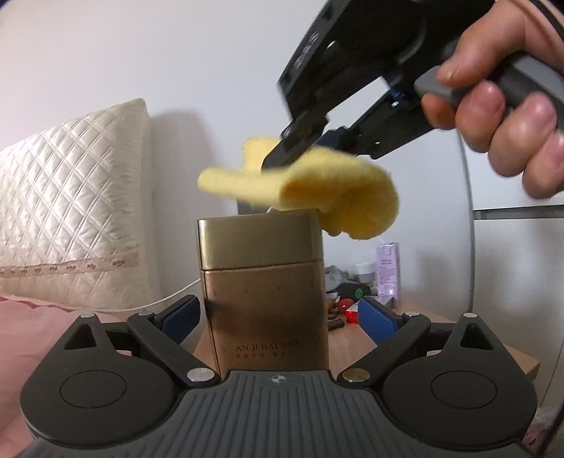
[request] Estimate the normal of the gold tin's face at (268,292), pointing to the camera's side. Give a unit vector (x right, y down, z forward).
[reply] x=-0.02, y=-0.07, z=-1.00
